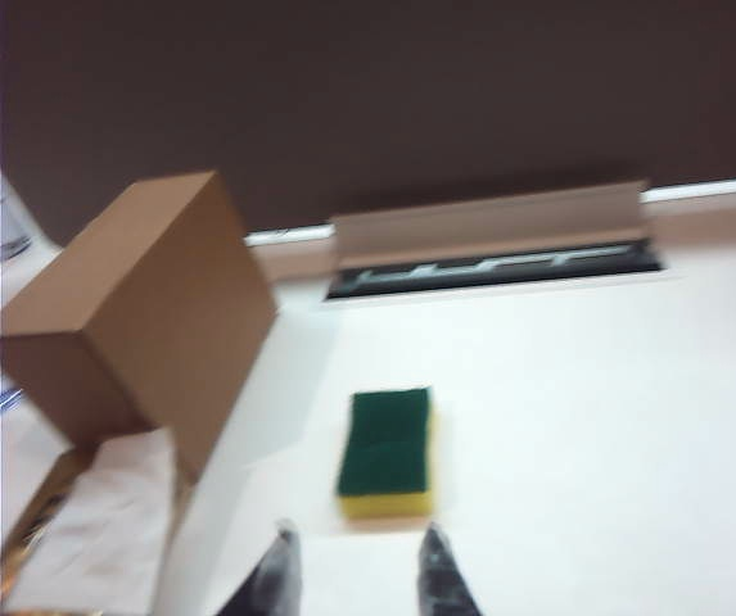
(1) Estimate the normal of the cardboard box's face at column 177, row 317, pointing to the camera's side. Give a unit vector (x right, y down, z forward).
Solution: [0.95, -0.10, -0.30]
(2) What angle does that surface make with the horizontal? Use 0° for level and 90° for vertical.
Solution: 87 degrees
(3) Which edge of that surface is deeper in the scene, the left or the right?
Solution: Right
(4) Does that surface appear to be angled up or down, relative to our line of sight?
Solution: Up
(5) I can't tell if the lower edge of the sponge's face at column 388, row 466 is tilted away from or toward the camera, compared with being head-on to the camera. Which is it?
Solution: Toward
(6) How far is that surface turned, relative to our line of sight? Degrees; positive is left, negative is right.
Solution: 14
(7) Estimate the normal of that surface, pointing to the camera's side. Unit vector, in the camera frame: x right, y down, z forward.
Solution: [-0.22, -0.78, -0.59]
